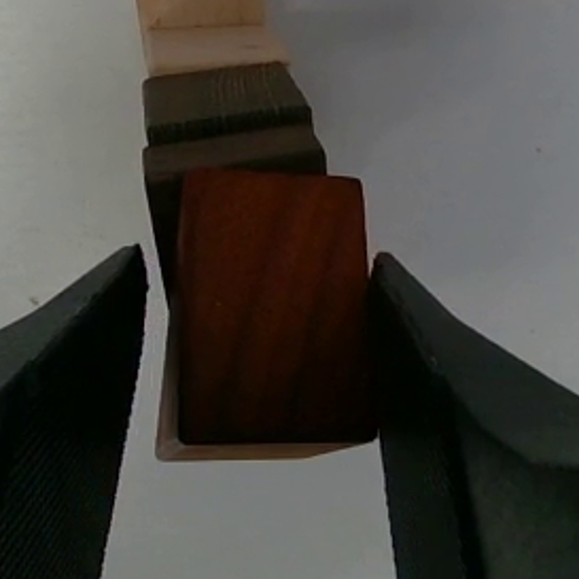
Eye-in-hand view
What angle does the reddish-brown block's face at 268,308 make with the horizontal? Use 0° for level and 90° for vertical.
44 deg.
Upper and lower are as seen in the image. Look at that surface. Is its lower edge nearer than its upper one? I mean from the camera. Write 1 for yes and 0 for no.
1
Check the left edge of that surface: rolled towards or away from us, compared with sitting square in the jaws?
Towards us.
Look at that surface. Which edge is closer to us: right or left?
The left edge.
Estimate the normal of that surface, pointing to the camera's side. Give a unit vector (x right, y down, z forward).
[0.20, -0.20, -0.96]
